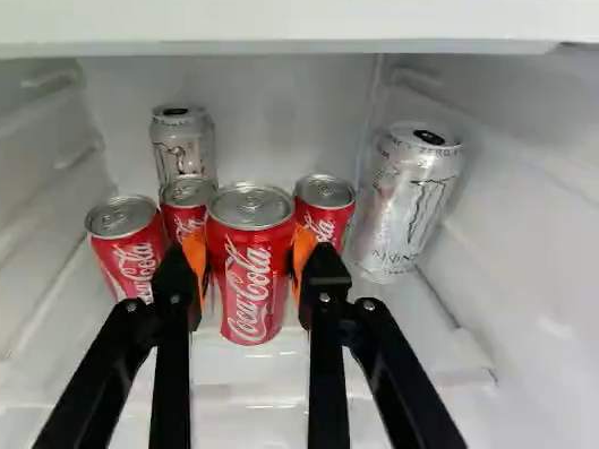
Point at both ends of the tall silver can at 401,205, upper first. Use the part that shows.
431,124 and 373,280
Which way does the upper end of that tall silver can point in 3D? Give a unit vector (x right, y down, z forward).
(0.12, -0.78, -0.61)
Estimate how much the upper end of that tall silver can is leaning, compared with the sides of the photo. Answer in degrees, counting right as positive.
20
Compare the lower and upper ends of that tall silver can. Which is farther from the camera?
lower
